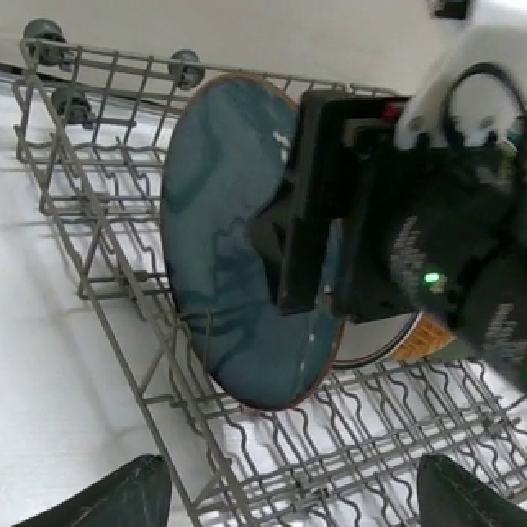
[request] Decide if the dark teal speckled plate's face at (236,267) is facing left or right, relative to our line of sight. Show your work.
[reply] Normal (right, down, forward): [-0.75, 0.13, -0.65]
Result: Left.
